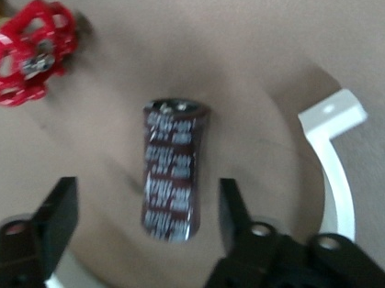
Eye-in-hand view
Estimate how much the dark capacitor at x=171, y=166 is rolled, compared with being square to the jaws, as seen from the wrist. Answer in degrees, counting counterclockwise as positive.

-3

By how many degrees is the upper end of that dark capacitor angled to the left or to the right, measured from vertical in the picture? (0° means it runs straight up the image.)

Right by 2 degrees

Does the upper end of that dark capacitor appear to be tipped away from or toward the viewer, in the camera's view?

Toward

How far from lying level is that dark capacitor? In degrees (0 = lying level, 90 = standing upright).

1 degree

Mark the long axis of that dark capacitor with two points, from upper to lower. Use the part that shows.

x=173, y=98 and x=168, y=241

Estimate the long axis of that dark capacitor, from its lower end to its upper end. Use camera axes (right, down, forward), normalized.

(0.04, -0.93, -0.36)

